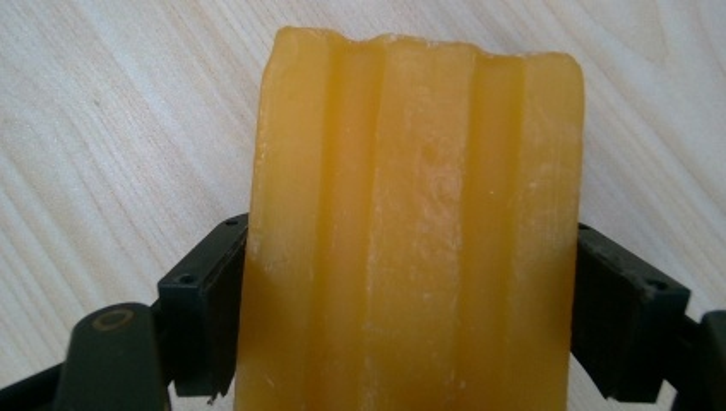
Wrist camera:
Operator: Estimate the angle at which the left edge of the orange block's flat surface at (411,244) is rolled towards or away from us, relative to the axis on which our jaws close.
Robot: away by 1°
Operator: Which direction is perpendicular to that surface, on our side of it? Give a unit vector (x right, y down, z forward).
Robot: x=0.00, y=-0.03, z=-1.00
